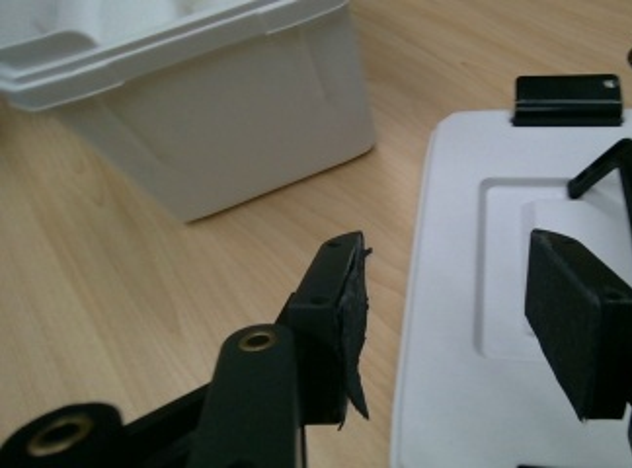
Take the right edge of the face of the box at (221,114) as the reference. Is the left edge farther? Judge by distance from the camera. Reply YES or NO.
NO
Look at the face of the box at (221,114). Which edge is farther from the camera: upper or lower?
lower
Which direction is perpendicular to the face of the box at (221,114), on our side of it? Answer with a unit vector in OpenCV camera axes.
[0.29, 0.78, -0.56]
